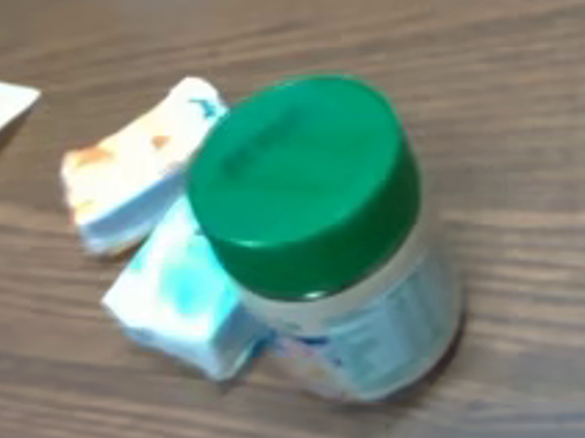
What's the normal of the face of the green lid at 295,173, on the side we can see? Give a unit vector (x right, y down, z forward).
x=-0.32, y=-0.63, z=-0.71
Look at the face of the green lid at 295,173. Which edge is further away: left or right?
Left
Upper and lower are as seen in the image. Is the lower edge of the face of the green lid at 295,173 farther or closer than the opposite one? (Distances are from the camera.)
Closer
